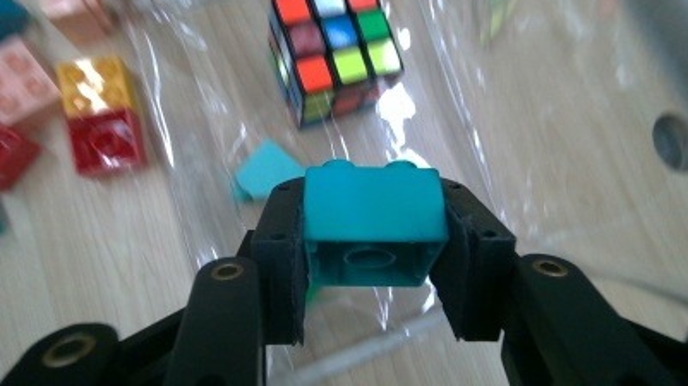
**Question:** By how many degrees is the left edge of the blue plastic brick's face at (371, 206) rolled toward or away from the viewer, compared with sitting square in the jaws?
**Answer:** 4 degrees away.

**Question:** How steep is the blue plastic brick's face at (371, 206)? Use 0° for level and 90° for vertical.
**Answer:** 29 degrees.

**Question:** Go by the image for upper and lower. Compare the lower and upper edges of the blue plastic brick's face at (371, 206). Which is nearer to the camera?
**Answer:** Lower.

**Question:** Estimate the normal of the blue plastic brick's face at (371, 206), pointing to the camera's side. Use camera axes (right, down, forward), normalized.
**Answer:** [-0.04, -0.54, -0.84]

